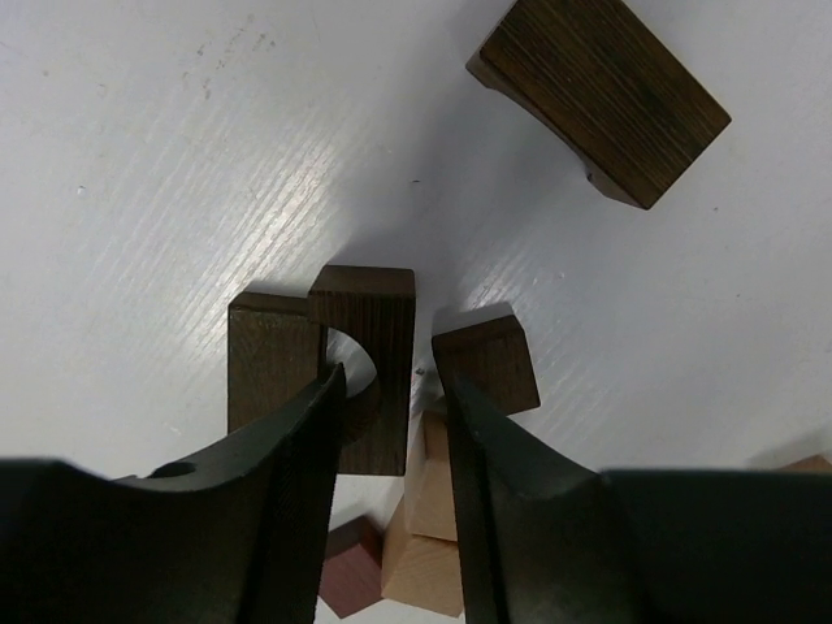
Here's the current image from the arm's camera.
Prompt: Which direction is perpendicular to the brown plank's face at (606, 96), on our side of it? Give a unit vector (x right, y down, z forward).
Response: [0.00, 0.35, -0.94]

